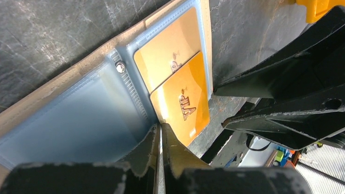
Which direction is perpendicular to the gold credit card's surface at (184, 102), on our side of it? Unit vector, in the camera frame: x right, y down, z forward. x=0.72, y=0.35, z=-0.60
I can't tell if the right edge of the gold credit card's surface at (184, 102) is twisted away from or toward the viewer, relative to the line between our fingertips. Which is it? Away.
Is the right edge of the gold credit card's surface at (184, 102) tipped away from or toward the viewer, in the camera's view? Away.
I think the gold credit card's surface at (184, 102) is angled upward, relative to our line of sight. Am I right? No.
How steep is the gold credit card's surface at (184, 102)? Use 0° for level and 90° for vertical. 3°.
